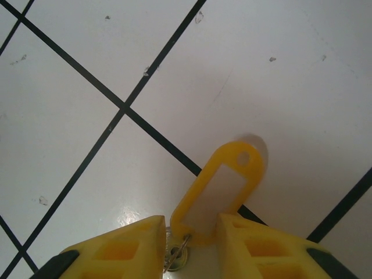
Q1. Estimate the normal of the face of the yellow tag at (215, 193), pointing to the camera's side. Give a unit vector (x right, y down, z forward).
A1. x=-0.25, y=-0.05, z=-0.97

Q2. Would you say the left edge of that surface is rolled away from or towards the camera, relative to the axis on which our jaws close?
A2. Away from the camera.

